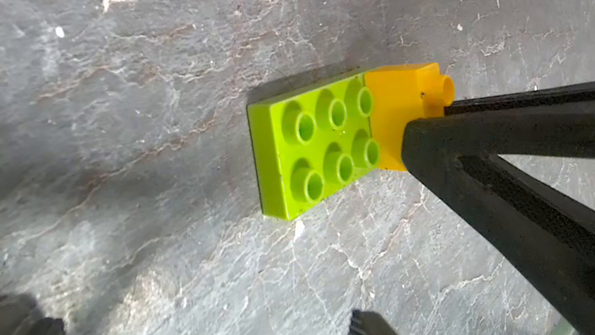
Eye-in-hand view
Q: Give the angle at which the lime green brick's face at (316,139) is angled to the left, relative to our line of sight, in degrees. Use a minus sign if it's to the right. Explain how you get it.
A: Normal (right, down, forward): (0.70, 0.08, -0.71)
Result: -47
